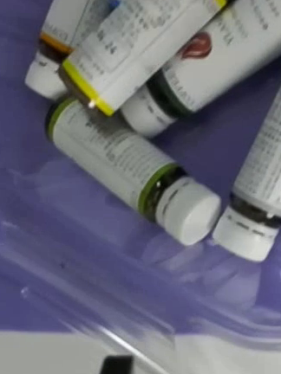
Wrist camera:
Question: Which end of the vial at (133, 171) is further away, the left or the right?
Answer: left

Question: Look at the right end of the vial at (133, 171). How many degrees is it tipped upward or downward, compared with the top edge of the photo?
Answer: 36 degrees down

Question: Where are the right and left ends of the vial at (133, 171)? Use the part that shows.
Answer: (211, 228) and (49, 111)

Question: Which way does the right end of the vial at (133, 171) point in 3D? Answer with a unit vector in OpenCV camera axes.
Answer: [0.71, 0.52, -0.47]

